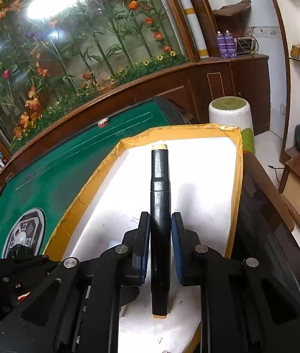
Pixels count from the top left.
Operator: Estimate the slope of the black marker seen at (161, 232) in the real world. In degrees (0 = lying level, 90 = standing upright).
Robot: 32°
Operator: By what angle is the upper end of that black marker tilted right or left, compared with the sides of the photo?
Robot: 1° right
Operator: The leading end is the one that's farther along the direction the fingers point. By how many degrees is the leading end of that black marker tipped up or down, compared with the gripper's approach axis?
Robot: 65° up
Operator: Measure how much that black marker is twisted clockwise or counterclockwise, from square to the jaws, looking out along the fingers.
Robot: 0°
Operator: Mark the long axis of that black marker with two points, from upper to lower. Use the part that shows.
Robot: (161, 144) and (159, 318)
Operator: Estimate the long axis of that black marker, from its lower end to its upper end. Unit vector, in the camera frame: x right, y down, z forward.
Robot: (0.02, -0.98, 0.19)
